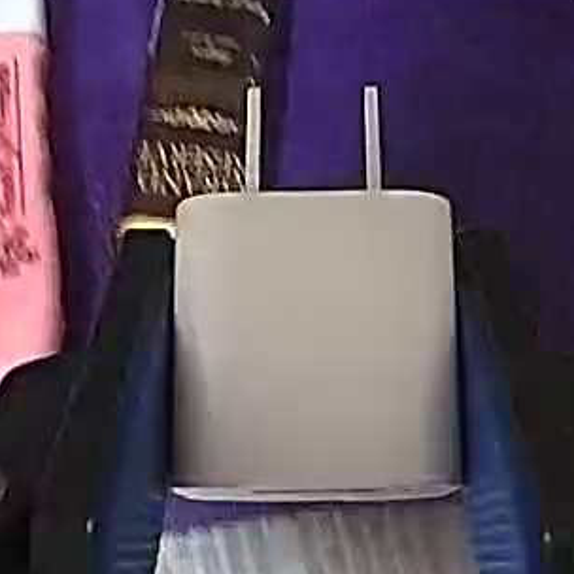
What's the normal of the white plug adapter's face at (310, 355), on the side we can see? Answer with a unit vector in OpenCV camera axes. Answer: (-0.01, -0.04, -1.00)
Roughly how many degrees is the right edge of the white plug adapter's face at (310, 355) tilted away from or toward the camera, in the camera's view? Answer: 0 degrees
